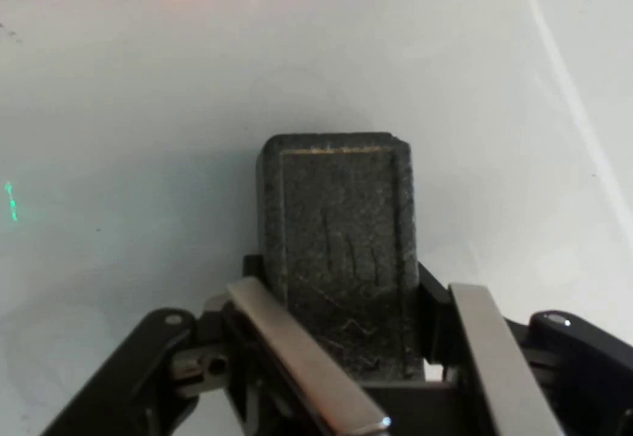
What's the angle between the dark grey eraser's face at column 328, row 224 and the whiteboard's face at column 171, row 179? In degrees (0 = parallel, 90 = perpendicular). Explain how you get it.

Normal (right, down, forward): (0.20, -0.10, -0.97)
Other normal: (0.17, -0.06, -0.98)
Result: 3°

